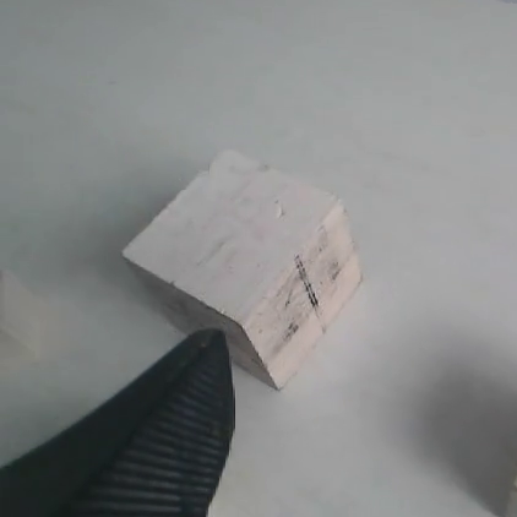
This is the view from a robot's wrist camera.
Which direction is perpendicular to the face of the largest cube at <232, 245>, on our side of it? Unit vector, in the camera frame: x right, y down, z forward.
[-0.26, -0.54, -0.80]
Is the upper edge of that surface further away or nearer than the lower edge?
Further away.
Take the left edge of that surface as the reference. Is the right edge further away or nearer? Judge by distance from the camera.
Nearer.
